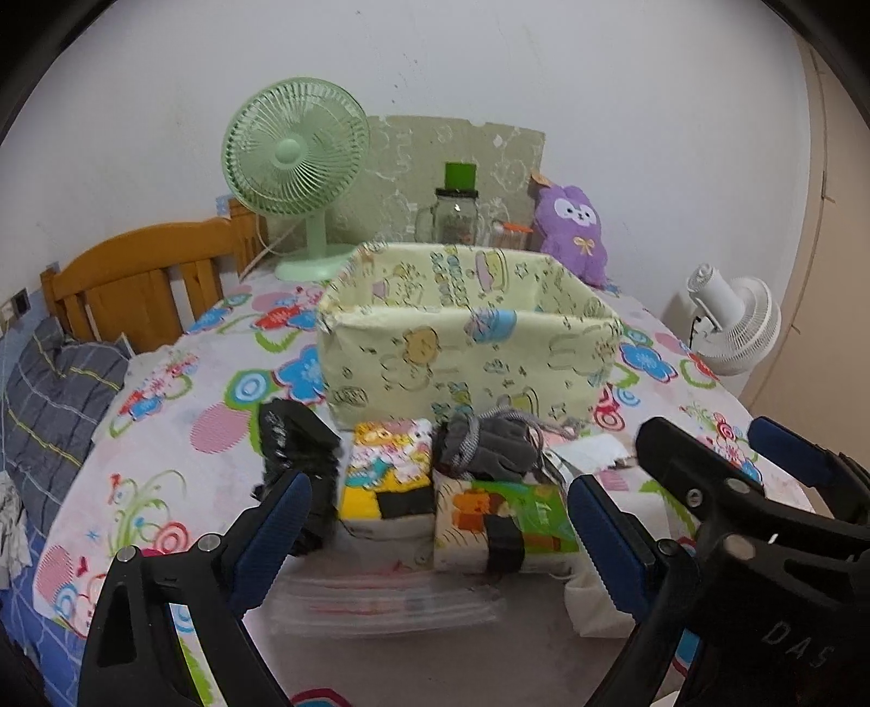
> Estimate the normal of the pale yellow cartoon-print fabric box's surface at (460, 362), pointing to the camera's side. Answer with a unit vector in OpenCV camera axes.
[0.09, 0.55, -0.83]
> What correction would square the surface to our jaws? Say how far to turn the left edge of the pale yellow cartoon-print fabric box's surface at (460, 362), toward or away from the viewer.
turn it away from the viewer by 5 deg
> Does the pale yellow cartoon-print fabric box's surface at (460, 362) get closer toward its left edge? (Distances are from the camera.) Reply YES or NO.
YES
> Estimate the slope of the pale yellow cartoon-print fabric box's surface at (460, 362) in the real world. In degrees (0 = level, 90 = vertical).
89 deg
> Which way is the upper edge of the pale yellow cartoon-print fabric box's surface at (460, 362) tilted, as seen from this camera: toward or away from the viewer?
toward
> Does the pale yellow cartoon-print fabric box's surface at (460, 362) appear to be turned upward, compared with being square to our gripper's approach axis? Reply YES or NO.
NO
